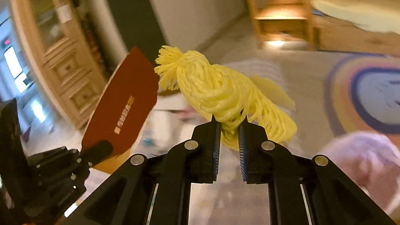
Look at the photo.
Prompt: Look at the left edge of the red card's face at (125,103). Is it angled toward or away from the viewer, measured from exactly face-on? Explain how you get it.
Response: Normal (right, down, forward): [0.76, 0.10, -0.64]
Result: Toward the viewer.

